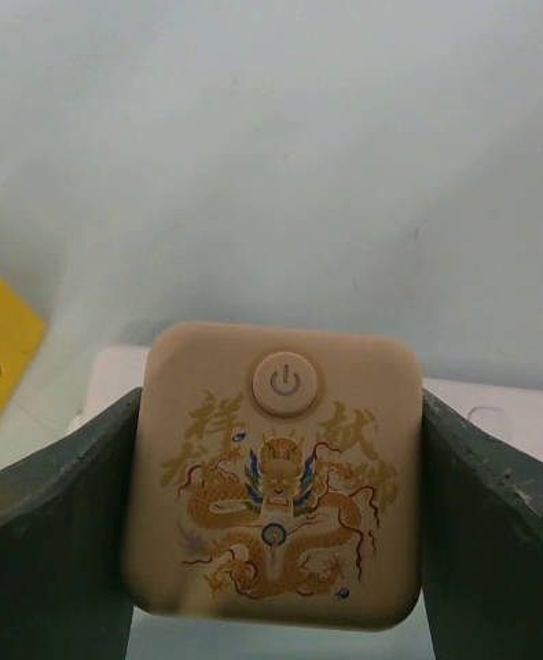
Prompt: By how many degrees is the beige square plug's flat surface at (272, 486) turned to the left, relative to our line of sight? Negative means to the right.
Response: 0

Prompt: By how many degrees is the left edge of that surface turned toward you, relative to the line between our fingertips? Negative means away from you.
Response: 1

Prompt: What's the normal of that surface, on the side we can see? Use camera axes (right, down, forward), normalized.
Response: [0.00, -0.29, -0.96]

